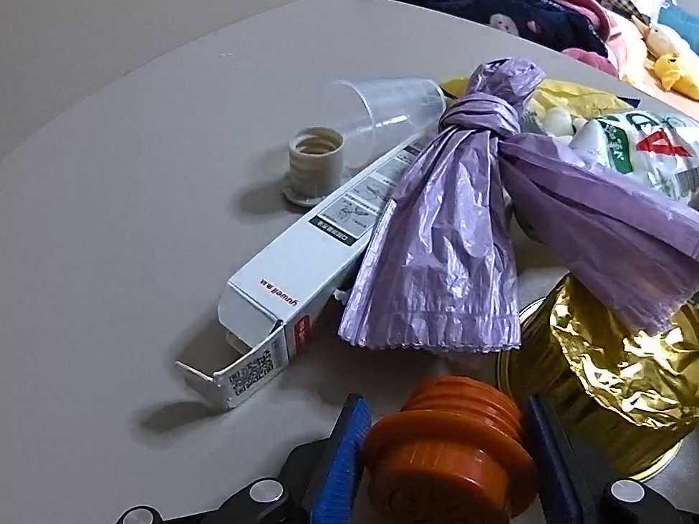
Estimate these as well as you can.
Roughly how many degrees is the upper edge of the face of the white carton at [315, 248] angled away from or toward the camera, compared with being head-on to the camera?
41 degrees away from the camera

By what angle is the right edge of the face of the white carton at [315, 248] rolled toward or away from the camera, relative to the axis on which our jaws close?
11 degrees away from the camera

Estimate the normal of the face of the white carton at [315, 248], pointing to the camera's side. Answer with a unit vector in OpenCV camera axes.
x=0.03, y=-0.64, z=-0.77

